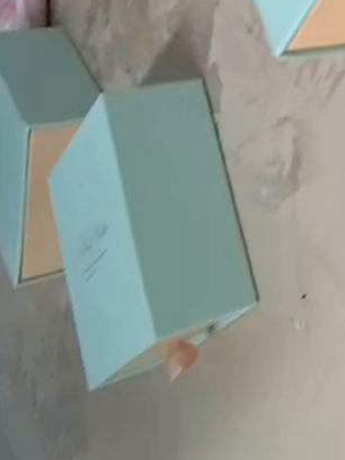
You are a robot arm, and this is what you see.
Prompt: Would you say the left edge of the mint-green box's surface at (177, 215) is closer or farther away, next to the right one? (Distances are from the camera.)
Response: Closer.

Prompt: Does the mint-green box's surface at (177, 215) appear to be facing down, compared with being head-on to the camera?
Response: No.

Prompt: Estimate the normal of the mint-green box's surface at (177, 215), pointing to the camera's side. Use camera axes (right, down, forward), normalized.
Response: x=0.26, y=-0.27, z=-0.93

